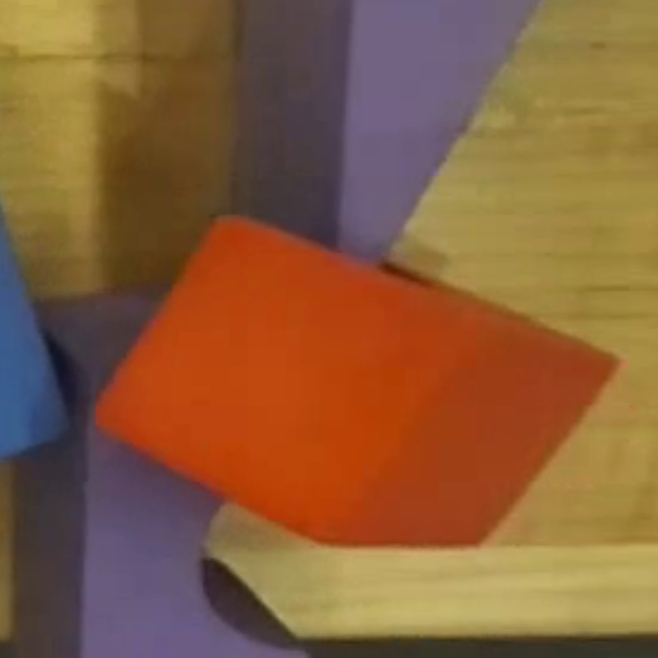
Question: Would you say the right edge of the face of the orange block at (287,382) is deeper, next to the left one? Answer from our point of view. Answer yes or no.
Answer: no

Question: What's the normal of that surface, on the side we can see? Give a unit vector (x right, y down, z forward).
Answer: [-0.34, -0.07, -0.94]

